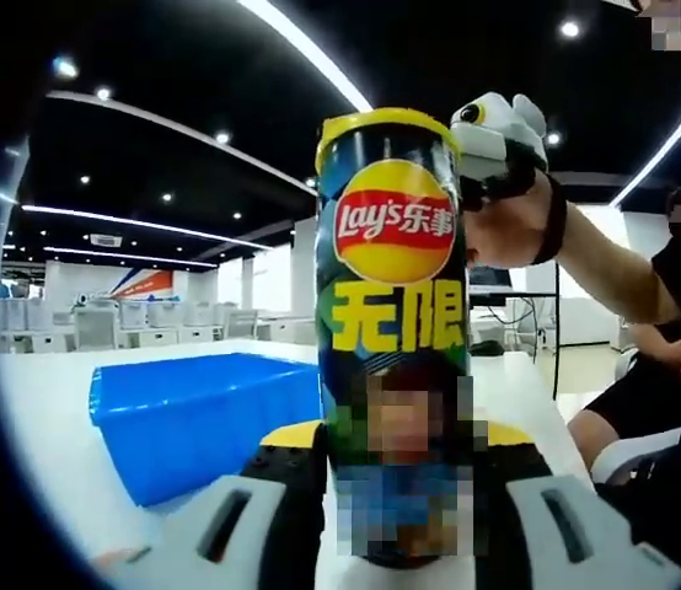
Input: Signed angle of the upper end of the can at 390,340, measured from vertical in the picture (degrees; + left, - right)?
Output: 2
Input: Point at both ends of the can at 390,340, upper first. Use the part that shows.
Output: 386,108 and 399,566
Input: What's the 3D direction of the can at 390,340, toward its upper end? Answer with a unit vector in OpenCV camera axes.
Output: [0.00, -0.99, 0.12]
